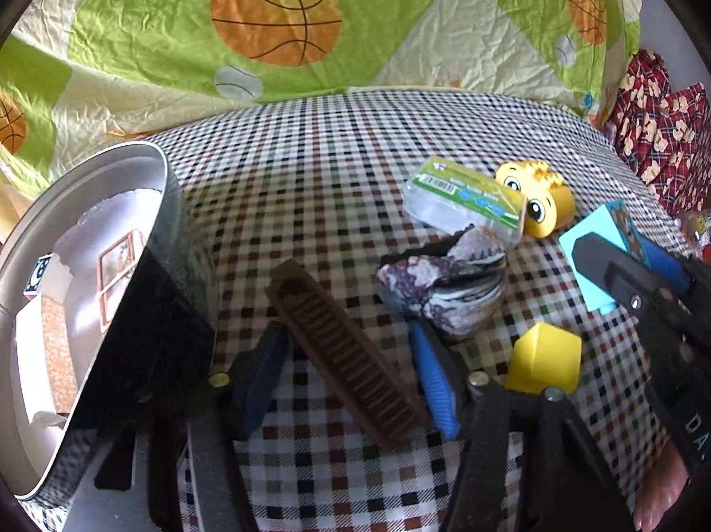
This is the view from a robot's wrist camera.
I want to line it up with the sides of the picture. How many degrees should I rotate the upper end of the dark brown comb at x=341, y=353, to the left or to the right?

turn it right by 37 degrees

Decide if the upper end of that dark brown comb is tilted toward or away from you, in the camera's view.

away

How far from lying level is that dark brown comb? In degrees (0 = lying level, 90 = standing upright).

2 degrees

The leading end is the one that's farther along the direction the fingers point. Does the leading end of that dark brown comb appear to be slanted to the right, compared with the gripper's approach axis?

no

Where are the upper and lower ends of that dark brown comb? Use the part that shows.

x=279, y=265 and x=407, y=437

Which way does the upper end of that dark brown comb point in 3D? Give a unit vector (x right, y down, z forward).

[-0.59, -0.67, 0.46]

